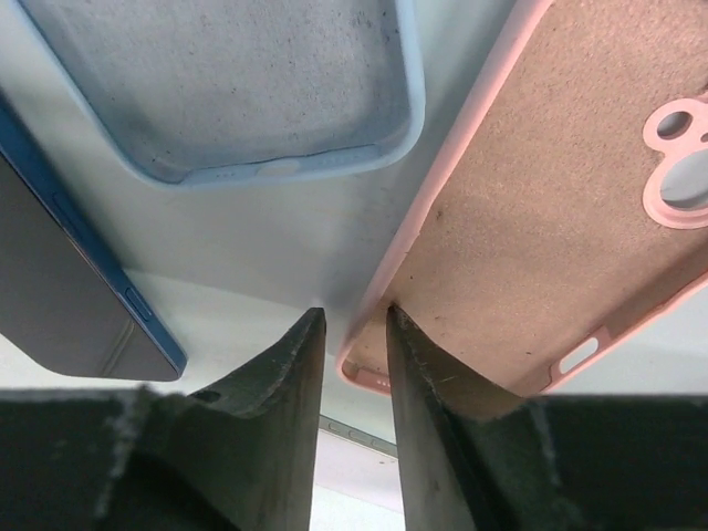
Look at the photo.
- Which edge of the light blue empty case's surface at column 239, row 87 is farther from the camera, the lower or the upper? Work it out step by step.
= Normal (right, down, forward): x=-0.13, y=0.67, z=-0.73
Result: lower
